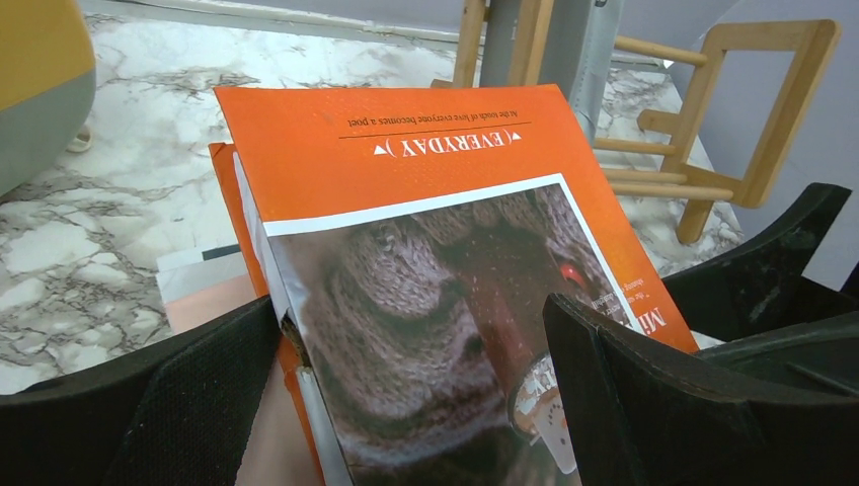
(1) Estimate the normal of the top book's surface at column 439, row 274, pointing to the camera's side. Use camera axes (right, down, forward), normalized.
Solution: x=0.45, y=-0.35, z=-0.82
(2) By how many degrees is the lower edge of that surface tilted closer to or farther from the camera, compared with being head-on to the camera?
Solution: 19 degrees closer to the camera
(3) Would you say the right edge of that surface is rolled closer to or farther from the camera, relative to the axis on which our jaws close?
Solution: farther from the camera
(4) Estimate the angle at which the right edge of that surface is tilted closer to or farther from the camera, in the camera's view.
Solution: 29 degrees farther from the camera
